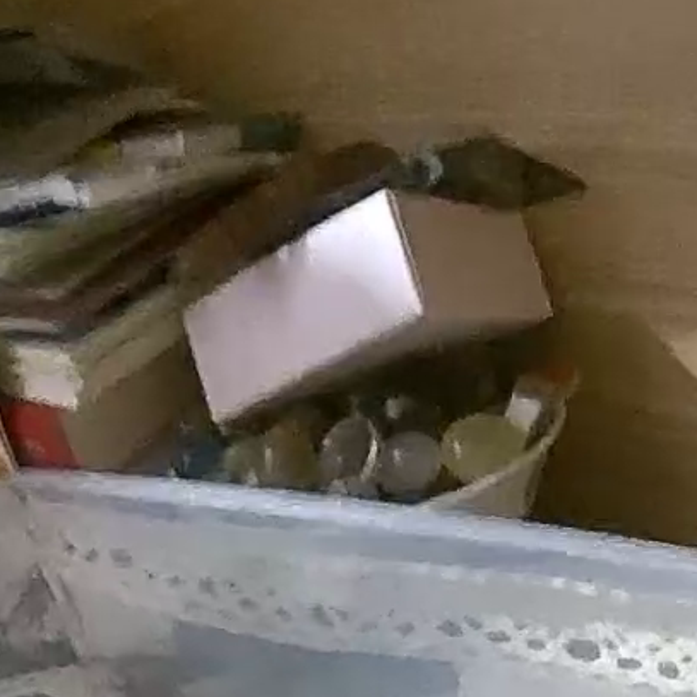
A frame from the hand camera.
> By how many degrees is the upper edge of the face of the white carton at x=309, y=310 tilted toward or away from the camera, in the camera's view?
Toward the camera by 6 degrees.
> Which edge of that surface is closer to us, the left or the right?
The right edge.
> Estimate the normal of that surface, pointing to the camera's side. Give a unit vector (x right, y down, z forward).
x=-0.56, y=0.11, z=-0.82
